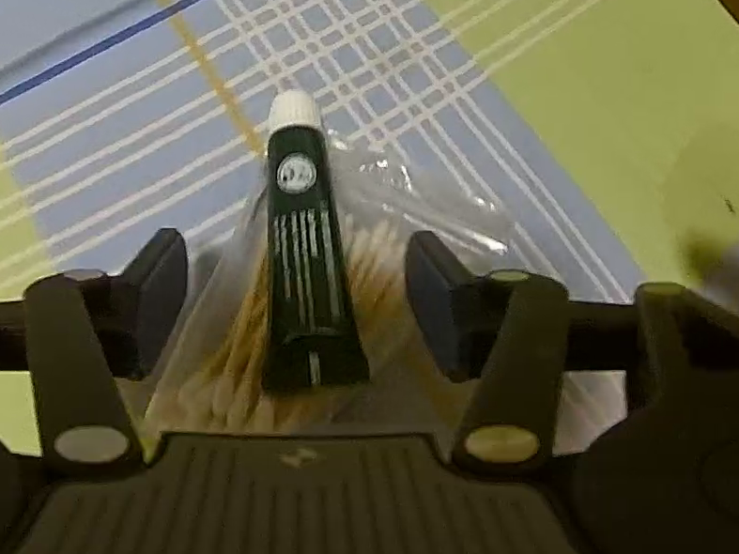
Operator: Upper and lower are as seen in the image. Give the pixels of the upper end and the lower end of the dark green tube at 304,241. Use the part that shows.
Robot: 294,89 and 313,392
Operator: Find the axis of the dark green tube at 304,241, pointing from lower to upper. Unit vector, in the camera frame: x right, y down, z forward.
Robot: (-0.11, -0.90, 0.42)
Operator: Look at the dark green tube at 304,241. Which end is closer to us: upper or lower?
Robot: The lower end.
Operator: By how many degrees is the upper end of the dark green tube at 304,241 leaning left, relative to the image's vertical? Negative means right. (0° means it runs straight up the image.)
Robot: 4
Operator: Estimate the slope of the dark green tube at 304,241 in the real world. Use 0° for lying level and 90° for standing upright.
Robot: 15°.
